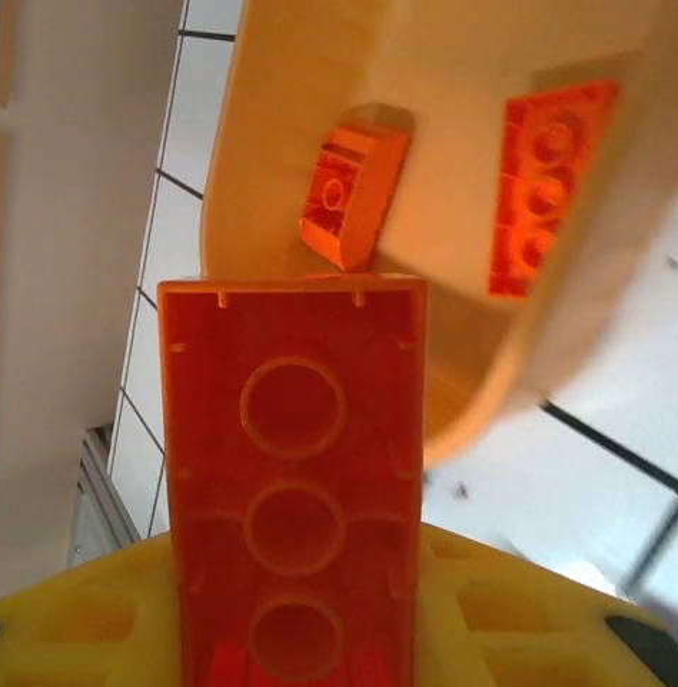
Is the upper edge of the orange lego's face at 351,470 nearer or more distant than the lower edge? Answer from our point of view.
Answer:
Nearer
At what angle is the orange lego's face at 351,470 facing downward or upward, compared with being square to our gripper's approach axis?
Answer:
Up by 17 deg
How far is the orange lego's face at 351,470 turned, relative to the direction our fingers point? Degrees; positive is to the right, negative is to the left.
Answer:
-6
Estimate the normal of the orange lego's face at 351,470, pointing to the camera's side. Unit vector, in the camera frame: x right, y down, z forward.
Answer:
x=-0.01, y=0.15, z=-0.99
